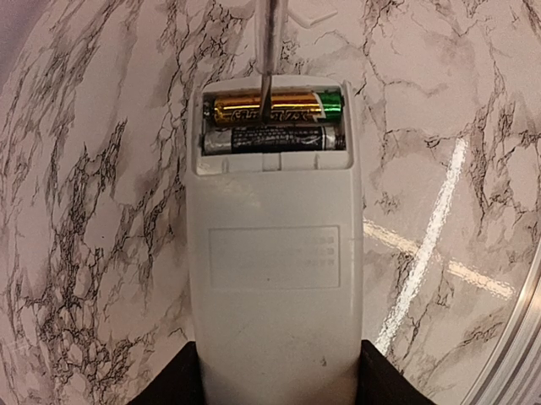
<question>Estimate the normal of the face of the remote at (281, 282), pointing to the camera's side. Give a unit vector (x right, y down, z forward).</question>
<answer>x=-0.07, y=-0.06, z=-1.00</answer>
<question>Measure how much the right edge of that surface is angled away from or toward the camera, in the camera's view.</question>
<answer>Toward the camera by 2 degrees</answer>
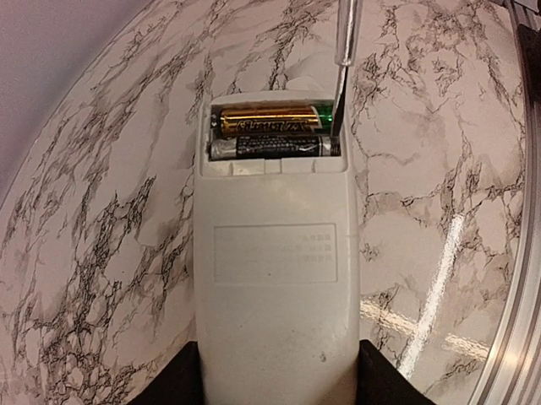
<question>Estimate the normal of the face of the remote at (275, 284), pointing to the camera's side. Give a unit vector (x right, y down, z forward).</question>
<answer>x=-0.06, y=-0.20, z=-0.98</answer>
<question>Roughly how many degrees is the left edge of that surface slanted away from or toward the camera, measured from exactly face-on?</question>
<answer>Away from the camera by 3 degrees</answer>
